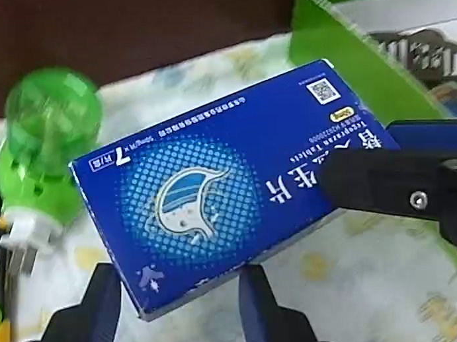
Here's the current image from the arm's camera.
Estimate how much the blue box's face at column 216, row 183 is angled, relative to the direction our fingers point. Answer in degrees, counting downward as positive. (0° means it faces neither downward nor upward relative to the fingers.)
-41
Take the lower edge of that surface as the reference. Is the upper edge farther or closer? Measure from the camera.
farther
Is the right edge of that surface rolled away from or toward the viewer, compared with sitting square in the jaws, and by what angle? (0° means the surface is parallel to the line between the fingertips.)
away from the viewer by 1 deg
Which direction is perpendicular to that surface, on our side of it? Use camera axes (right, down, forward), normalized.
(0.12, -0.44, -0.89)
